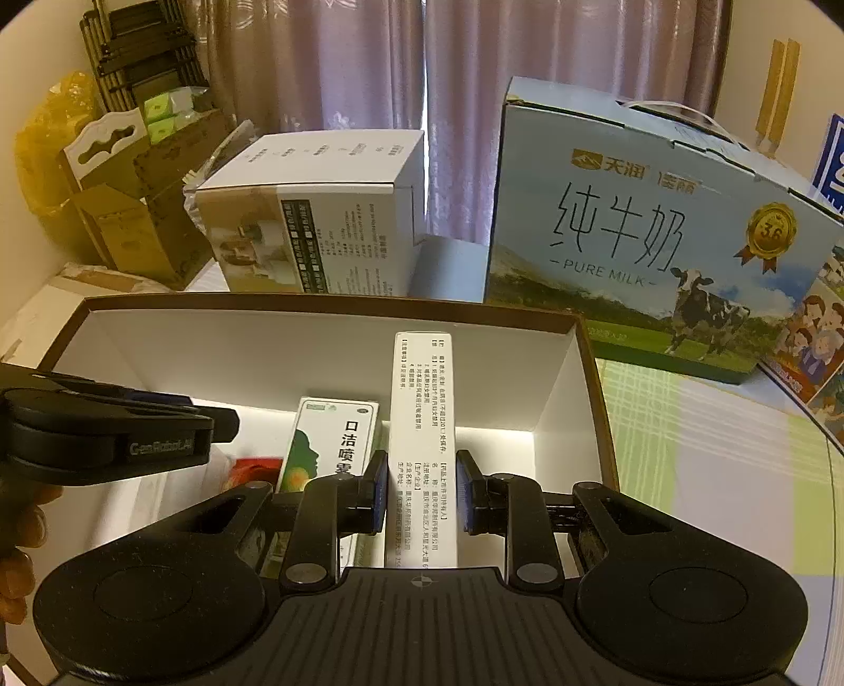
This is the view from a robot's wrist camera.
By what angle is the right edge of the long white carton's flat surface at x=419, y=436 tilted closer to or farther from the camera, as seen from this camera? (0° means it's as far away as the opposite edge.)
1 degree closer.
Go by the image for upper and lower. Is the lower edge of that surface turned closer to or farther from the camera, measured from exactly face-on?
Closer.
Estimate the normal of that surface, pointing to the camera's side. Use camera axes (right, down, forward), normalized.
(-0.01, -0.59, -0.81)
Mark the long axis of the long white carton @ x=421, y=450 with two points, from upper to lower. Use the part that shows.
x=420, y=332 and x=422, y=568
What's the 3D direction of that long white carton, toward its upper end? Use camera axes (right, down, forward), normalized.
(-0.01, -0.81, 0.59)
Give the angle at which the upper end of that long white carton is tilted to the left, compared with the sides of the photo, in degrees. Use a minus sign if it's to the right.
0
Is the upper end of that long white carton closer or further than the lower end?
Further.
